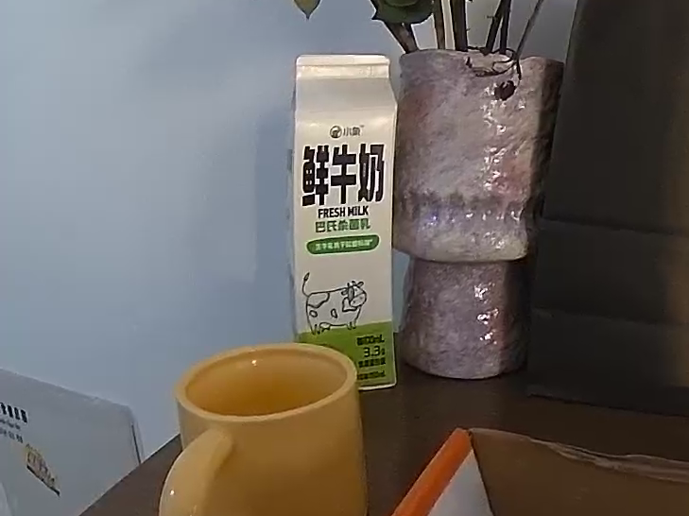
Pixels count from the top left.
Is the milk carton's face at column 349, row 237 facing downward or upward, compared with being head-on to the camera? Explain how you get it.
Normal (right, down, forward): (0.16, 0.19, -0.97)
Result: Downward.
